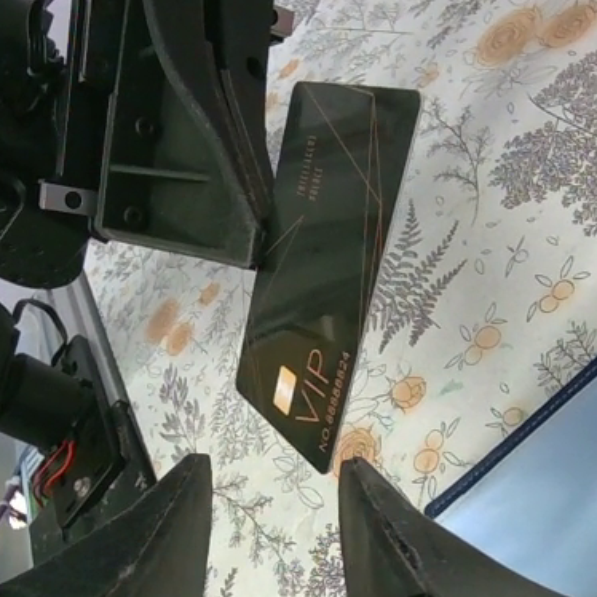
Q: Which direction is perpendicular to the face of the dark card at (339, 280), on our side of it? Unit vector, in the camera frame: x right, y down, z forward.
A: (-0.83, -0.08, -0.56)
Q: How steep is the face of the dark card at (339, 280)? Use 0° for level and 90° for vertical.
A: 26°
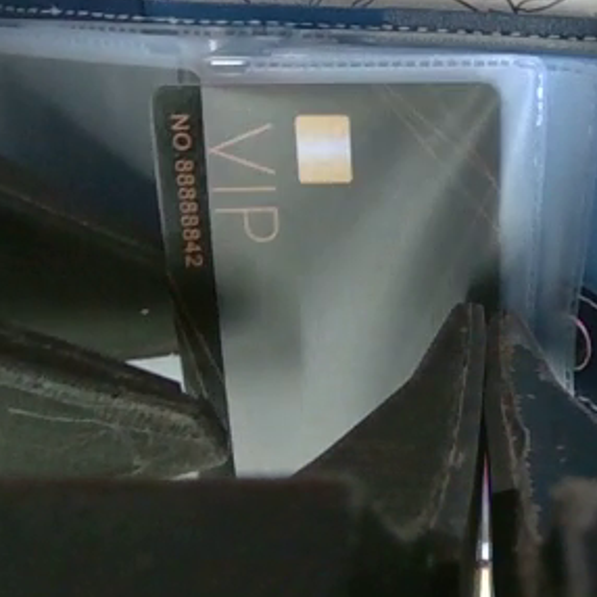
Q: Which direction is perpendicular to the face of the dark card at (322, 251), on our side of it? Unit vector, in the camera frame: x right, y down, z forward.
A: (-0.20, 0.40, -0.89)
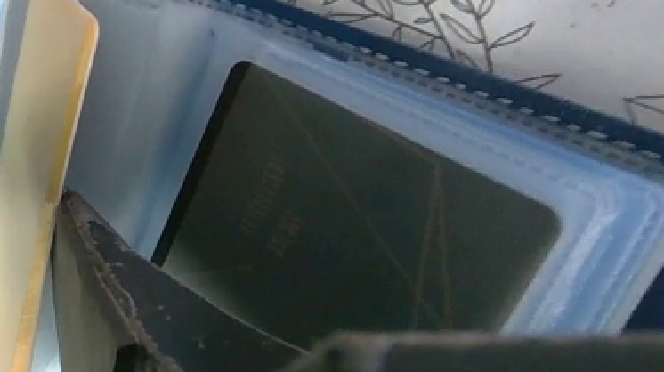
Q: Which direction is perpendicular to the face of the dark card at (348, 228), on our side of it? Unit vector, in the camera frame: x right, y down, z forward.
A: (-0.36, 0.13, -0.92)
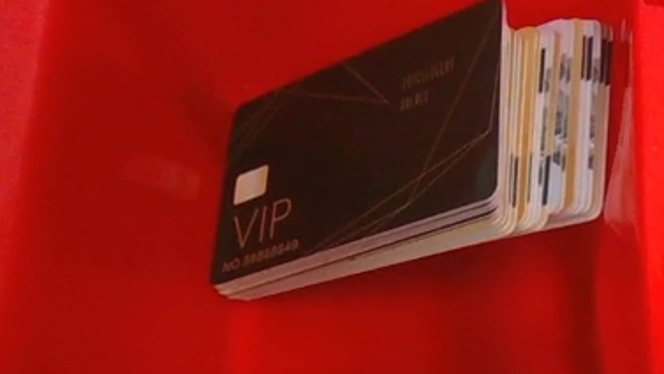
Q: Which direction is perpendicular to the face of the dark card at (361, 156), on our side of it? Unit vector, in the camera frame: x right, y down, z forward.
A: (-0.69, -0.43, -0.58)
